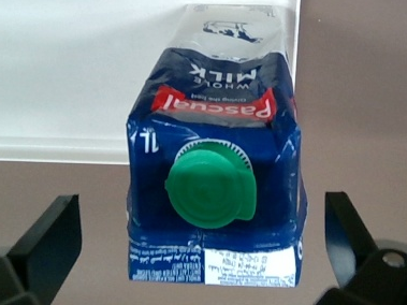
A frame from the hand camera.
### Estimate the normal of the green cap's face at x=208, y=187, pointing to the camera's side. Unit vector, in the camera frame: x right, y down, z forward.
x=-0.11, y=0.41, z=-0.90

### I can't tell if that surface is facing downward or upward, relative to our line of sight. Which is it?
Down.

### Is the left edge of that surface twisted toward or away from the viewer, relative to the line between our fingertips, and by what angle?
Away by 3°.

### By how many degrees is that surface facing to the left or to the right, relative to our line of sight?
Left by 6°.

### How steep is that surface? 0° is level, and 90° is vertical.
6°.

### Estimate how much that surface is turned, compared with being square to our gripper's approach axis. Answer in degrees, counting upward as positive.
-4

